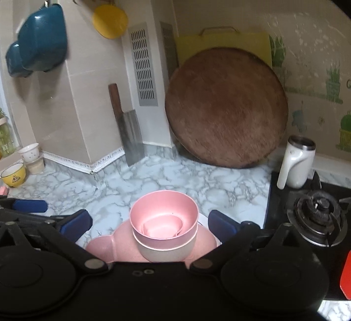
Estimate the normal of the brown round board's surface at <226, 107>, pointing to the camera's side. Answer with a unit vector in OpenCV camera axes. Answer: x=-0.37, y=0.50, z=-0.78
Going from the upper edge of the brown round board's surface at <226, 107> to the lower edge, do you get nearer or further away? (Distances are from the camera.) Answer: Further away.
